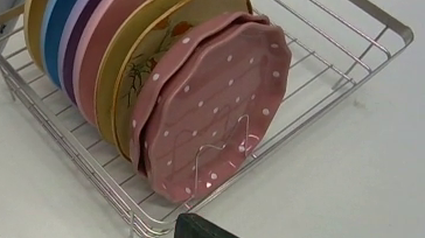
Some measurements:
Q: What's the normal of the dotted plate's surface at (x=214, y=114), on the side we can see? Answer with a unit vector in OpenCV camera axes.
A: [0.76, 0.46, -0.46]
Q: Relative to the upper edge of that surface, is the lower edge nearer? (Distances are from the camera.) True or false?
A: False
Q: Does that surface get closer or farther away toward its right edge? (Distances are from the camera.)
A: Farther away
